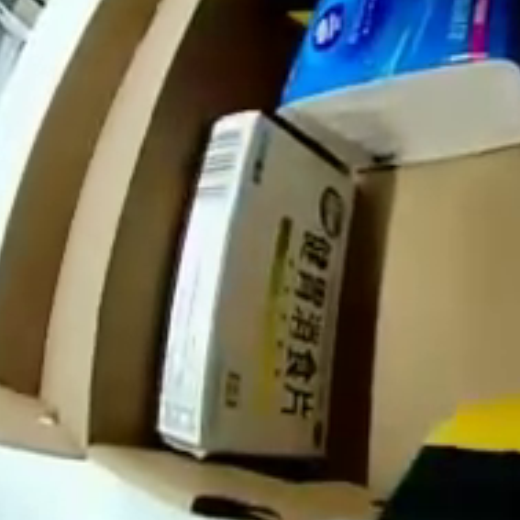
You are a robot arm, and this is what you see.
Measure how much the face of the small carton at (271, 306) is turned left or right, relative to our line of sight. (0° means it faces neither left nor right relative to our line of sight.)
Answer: right by 43°
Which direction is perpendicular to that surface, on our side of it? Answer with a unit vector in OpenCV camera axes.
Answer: (0.67, -0.02, -0.74)
